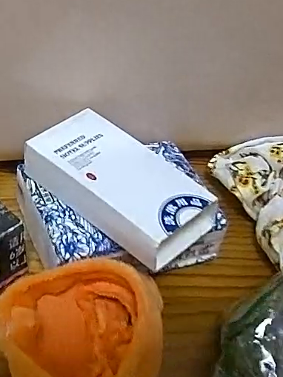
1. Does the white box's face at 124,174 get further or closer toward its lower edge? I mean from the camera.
closer
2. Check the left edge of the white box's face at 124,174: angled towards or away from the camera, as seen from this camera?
towards
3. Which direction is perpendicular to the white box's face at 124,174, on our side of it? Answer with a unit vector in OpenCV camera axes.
(0.17, -0.72, -0.67)
